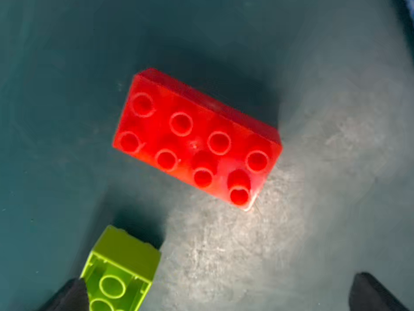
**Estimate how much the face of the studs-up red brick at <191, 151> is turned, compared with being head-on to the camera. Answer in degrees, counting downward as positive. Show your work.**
Normal (right, down, forward): x=-0.12, y=0.36, z=-0.92
Result: 21

